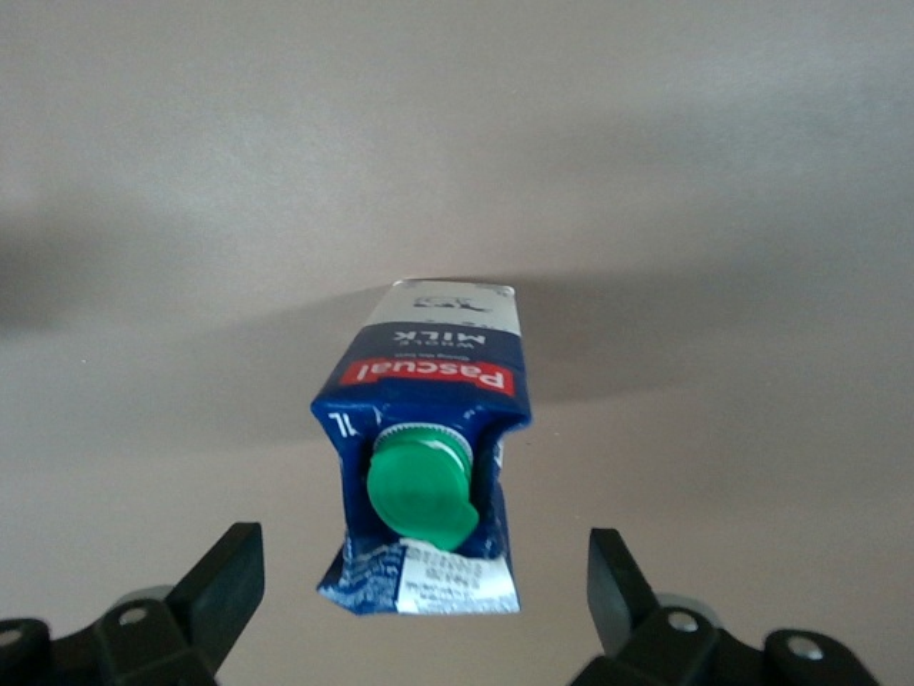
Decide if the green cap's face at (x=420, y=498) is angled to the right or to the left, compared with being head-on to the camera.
Left
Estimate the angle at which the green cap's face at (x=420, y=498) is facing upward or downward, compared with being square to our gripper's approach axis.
Down by 9 deg
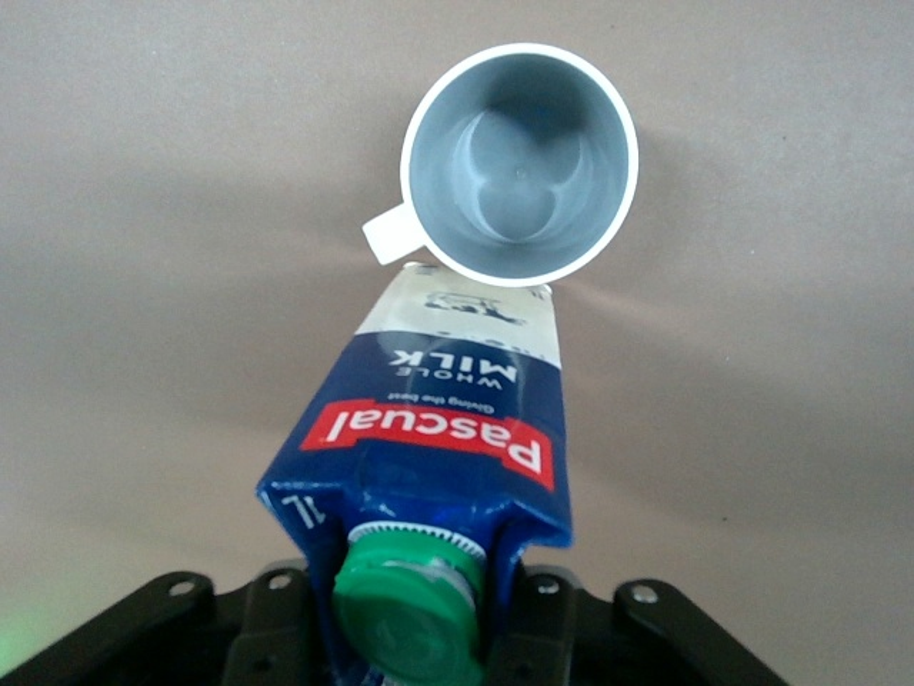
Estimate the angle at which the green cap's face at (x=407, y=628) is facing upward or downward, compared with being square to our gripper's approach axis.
Down by 16 deg
